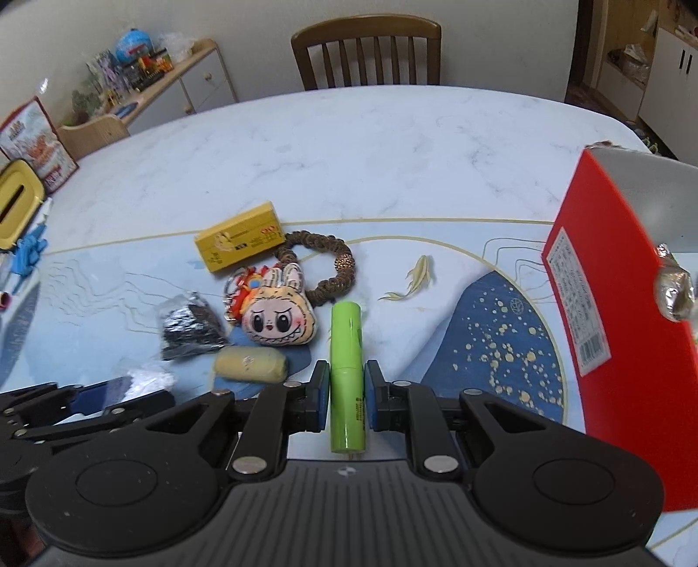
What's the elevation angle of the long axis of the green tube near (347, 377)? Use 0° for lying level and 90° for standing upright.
3 deg
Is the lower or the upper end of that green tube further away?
upper
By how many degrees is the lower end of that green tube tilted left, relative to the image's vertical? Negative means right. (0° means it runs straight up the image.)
0
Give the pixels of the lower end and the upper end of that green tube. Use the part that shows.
(347, 453) and (348, 301)
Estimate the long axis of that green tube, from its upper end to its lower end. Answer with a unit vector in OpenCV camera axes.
x=0.00, y=0.81, z=-0.59
